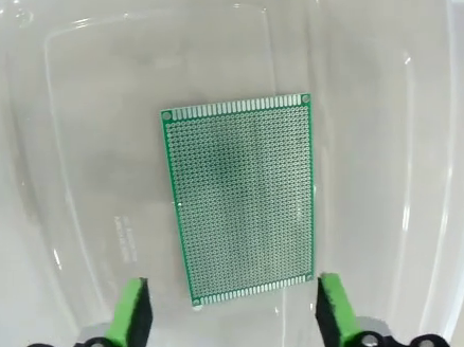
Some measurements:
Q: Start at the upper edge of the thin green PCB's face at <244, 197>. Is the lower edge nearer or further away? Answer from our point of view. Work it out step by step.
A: Normal (right, down, forward): (0.21, 0.34, -0.92)
Result: further away
